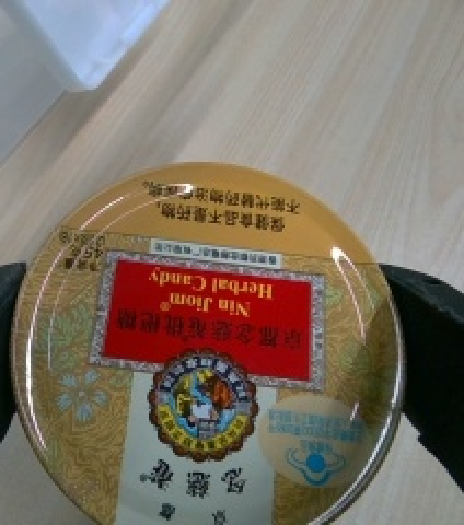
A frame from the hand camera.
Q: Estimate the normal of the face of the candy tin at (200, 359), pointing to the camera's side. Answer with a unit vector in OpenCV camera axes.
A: (0.17, -0.31, -0.94)
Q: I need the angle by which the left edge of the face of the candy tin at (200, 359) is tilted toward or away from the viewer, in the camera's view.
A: toward by 6°
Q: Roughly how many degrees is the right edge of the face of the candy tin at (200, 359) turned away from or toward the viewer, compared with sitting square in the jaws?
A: away by 1°
